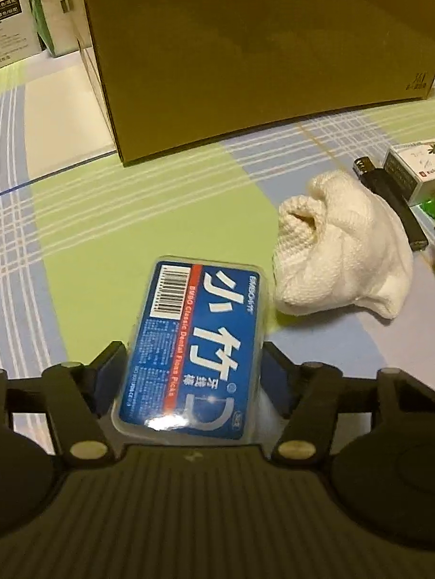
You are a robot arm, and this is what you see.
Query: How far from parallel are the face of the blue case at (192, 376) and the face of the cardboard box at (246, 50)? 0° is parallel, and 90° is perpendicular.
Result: 88 degrees
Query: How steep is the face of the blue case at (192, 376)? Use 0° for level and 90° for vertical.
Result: 1 degree
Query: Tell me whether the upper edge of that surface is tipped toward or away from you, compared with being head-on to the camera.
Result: away
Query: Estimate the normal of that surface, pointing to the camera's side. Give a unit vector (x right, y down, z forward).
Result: x=0.04, y=-0.47, z=-0.88
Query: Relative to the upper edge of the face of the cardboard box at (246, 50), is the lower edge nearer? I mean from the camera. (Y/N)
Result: N
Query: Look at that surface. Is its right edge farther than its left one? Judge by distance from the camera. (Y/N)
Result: Y
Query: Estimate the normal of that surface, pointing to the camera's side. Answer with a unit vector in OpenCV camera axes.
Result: x=0.40, y=0.83, z=-0.38
